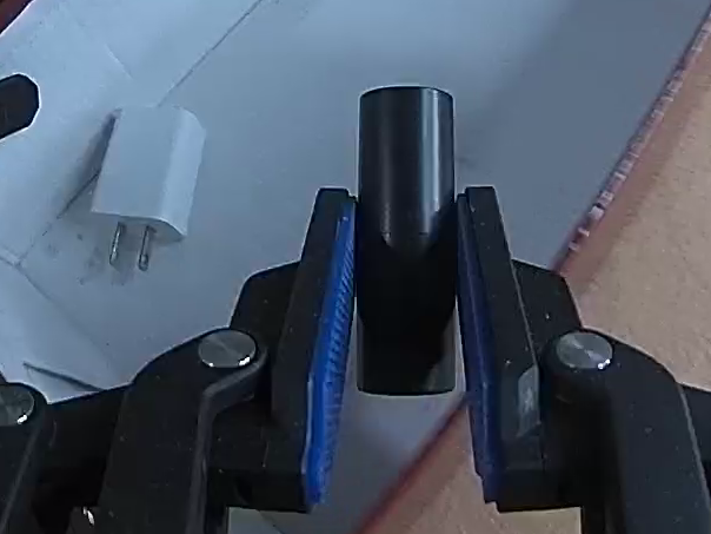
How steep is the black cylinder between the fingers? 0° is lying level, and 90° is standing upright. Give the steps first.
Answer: Ends: upper (401, 87); lower (412, 395)
Axis, lower to upper (right, down, forward): [-0.03, -1.00, -0.06]
Up: [-0.18, -0.28, -0.94]
Result: 20 degrees.
